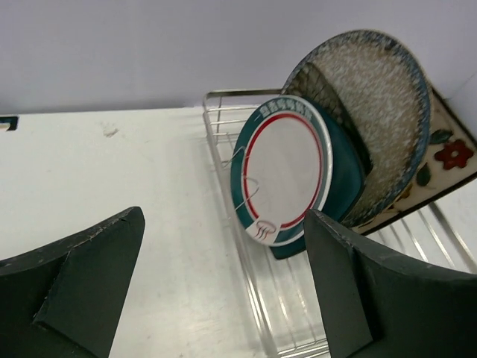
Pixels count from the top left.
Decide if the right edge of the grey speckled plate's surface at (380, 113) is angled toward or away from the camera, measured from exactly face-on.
toward the camera
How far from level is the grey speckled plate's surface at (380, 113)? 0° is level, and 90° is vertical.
73 degrees
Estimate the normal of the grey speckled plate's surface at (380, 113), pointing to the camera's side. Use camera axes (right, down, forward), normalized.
x=-0.85, y=-0.04, z=-0.53
